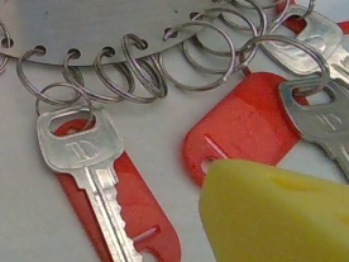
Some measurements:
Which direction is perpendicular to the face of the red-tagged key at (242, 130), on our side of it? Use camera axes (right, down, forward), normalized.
x=0.35, y=-0.33, z=-0.88
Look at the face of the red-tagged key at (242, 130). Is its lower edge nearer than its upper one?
yes
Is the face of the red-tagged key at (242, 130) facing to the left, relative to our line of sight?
no
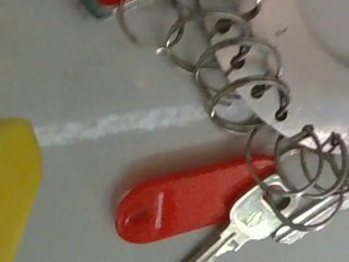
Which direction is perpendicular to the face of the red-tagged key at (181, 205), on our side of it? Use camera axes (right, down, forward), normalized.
x=0.30, y=0.55, z=-0.78
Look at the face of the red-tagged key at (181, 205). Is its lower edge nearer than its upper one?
no
